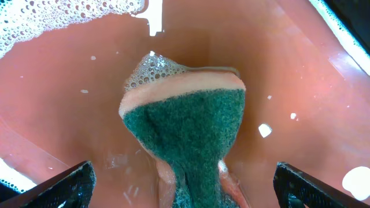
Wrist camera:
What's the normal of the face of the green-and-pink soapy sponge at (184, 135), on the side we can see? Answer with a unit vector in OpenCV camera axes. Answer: (-0.05, 0.29, -0.96)
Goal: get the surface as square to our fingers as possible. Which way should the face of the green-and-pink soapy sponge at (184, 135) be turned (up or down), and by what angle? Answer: turn it down by 8°
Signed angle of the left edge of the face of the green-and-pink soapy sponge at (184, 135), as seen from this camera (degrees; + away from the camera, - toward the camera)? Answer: 4
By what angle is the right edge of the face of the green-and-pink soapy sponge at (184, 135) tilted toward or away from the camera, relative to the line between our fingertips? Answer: toward the camera by 3°
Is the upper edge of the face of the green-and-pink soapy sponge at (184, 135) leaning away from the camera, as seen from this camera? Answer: no
